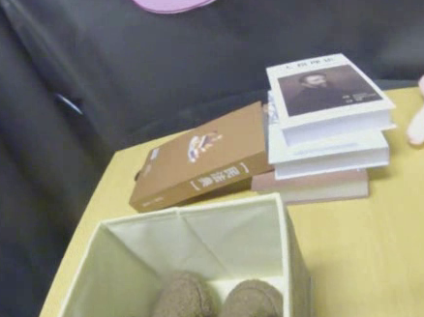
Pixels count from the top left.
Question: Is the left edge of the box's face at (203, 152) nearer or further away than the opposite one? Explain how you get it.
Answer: Normal (right, down, forward): [-0.55, -0.68, -0.48]
Result: further away

